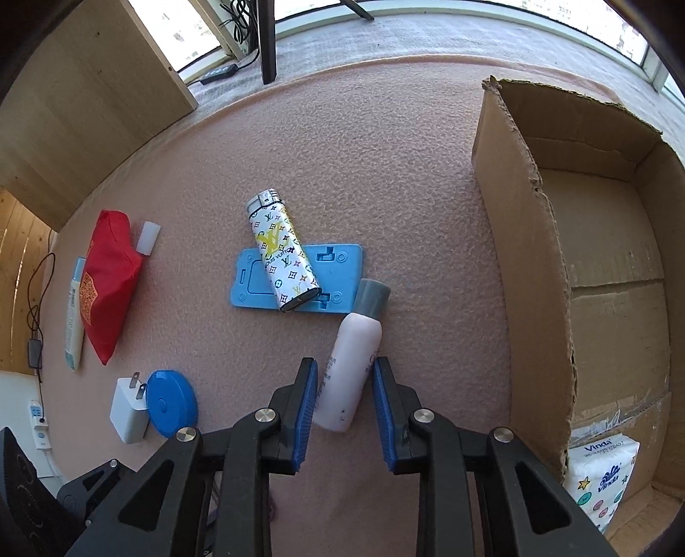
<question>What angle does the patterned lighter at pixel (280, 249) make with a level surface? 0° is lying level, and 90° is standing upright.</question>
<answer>8°</answer>
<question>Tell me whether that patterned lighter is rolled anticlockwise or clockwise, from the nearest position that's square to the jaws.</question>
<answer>anticlockwise</answer>
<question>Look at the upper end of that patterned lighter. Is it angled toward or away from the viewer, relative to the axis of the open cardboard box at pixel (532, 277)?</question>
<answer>away</answer>
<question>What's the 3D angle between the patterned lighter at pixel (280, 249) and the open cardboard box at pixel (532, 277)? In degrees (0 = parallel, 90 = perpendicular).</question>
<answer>27°</answer>
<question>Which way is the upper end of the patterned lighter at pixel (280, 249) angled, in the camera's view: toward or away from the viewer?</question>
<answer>away</answer>
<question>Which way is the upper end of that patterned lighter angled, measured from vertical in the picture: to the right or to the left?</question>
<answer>left</answer>
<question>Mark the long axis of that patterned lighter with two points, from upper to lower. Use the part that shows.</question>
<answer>(260, 192) and (301, 305)</answer>
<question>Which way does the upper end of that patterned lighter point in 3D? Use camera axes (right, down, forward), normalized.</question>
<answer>(-0.39, -0.79, 0.47)</answer>
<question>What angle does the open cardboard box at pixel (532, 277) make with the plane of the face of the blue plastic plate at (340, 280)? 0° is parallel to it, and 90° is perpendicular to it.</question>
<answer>7°</answer>
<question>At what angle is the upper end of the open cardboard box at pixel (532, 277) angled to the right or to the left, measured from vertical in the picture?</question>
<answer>8° left</answer>
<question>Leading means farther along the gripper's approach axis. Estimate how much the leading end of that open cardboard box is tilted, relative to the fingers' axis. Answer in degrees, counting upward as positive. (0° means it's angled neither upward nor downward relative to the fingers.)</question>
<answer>68</answer>
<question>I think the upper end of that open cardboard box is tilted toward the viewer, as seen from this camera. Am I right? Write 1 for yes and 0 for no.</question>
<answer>0</answer>
